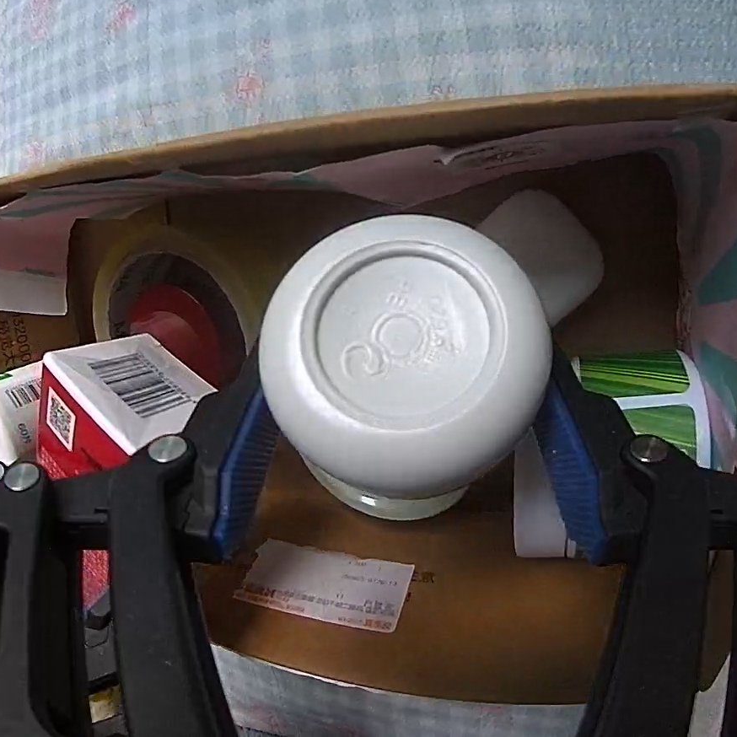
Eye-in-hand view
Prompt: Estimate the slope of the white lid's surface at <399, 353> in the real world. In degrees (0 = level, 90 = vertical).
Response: 39 deg.

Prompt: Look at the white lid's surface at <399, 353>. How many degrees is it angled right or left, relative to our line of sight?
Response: Left by 7 deg.

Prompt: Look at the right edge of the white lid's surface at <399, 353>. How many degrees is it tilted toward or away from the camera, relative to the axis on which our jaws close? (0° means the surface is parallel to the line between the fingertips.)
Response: Toward by 6 deg.

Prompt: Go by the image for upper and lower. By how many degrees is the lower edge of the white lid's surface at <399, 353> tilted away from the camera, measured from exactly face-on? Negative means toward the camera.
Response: -17

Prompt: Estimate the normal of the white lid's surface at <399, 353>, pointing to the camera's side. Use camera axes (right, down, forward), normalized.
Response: (-0.17, -0.26, -0.95)

